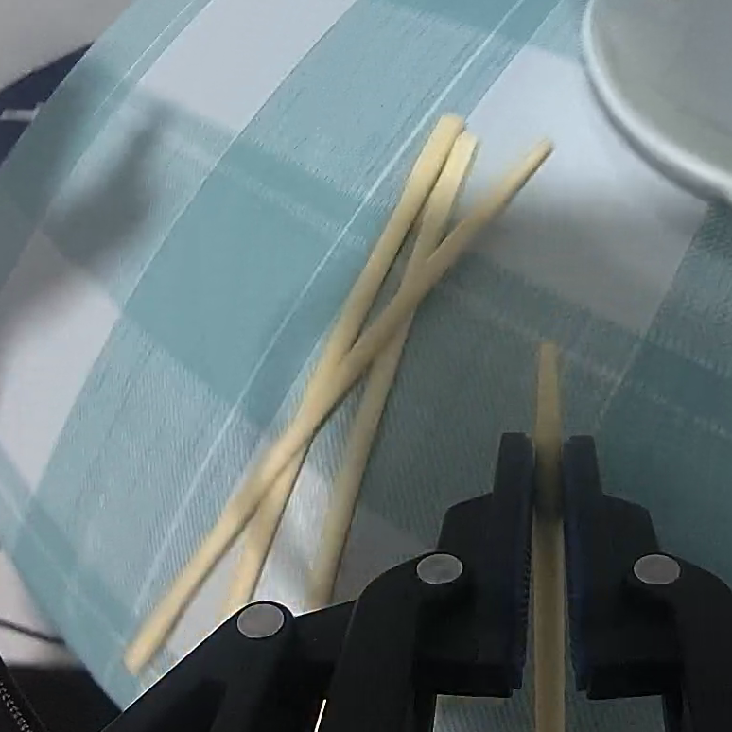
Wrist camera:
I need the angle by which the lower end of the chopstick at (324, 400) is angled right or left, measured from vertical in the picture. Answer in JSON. {"direction": "left", "degrees": 39}
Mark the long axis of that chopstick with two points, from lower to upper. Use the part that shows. (128, 669) and (549, 142)
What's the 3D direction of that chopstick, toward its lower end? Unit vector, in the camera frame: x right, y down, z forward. (-0.64, 0.77, 0.01)
